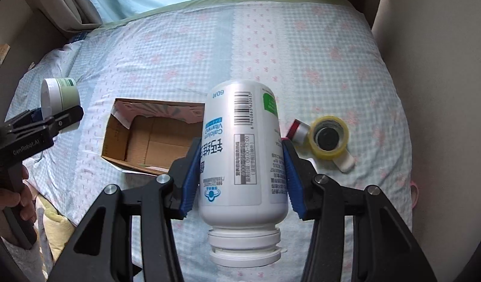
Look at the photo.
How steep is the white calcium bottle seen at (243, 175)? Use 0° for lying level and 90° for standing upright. 4 degrees
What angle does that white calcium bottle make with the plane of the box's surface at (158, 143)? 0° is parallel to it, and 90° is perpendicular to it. 5 degrees
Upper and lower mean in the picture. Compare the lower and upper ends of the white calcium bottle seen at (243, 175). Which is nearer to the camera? lower
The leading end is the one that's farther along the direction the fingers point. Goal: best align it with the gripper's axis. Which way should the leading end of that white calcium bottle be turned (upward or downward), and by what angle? turn it down by 44 degrees
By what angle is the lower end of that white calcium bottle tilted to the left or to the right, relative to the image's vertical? right by 3 degrees
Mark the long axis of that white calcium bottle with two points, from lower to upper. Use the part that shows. (248, 267) and (238, 80)
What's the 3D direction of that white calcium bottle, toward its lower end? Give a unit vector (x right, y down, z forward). x=0.04, y=0.95, z=-0.29
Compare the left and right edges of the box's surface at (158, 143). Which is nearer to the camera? right
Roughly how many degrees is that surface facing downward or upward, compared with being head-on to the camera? up by 14 degrees
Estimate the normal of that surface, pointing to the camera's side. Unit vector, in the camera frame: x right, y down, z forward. x=-0.11, y=-0.20, z=-0.97
